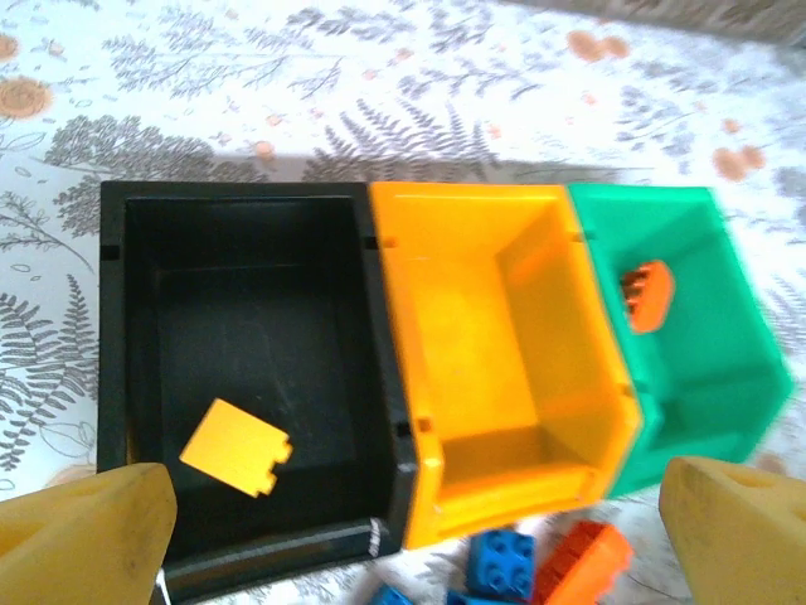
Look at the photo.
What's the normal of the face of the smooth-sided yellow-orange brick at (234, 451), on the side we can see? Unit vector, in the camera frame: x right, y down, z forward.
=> x=0.30, y=-0.35, z=-0.89
